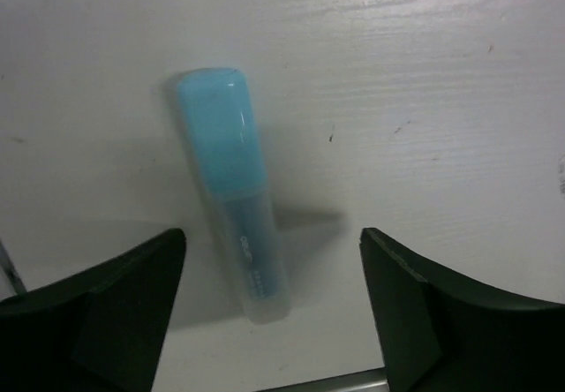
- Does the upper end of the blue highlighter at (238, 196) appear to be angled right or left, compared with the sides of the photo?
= left
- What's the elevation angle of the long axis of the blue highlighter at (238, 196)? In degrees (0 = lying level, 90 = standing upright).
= 5°
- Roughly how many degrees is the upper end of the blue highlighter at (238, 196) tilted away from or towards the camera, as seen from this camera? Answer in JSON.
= {"direction": "towards", "degrees": 36}
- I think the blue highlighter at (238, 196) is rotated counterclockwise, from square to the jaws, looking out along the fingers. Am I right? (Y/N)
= Y
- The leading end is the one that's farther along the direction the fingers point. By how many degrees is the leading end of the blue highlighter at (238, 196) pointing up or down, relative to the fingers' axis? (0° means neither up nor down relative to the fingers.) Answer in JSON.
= {"direction": "up", "degrees": 73}
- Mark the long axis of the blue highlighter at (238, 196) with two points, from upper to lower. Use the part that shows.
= (206, 68) and (271, 321)
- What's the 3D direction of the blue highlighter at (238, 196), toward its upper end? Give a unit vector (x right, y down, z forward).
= [-0.15, -0.83, -0.54]
